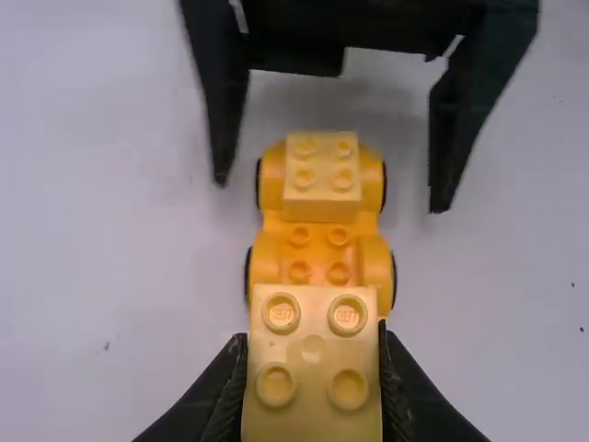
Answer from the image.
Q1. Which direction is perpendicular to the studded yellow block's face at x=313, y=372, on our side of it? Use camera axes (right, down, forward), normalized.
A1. x=-0.08, y=-0.39, z=-0.92

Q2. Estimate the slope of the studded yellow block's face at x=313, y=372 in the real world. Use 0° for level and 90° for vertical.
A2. 7 degrees

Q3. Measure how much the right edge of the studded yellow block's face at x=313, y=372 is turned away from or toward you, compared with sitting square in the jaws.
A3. 3 degrees toward me

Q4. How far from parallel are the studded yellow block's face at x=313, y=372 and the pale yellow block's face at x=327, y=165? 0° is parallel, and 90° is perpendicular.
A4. 5 degrees

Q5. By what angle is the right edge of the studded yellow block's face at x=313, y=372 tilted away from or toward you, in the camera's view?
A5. 2 degrees toward me

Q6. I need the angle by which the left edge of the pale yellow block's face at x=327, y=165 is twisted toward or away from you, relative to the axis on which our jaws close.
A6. 1 degree away from me

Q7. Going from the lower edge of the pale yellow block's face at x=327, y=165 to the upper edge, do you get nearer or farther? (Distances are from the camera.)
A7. farther

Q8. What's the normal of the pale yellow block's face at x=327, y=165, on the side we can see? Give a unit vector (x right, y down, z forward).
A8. x=-0.05, y=-0.47, z=-0.88

